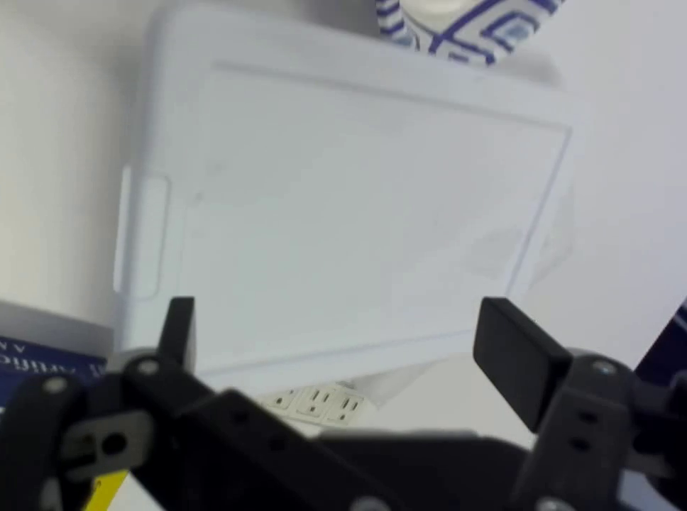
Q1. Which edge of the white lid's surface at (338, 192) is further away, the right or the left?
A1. right

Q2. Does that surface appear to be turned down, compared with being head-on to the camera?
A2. yes

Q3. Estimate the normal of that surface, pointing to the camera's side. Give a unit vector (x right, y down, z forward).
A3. [0.61, 0.40, -0.68]

